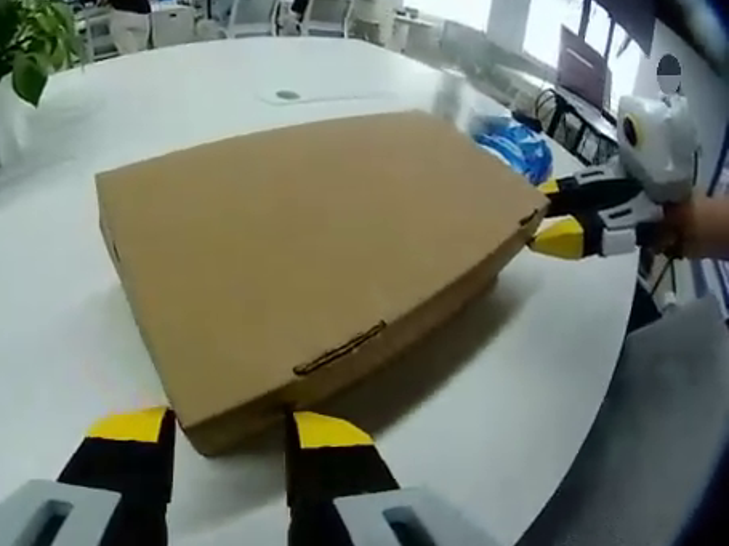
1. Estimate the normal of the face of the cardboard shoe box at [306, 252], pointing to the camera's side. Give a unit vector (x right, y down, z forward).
[0.31, -0.60, -0.74]
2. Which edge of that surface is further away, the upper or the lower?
the upper edge
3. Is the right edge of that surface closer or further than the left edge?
further
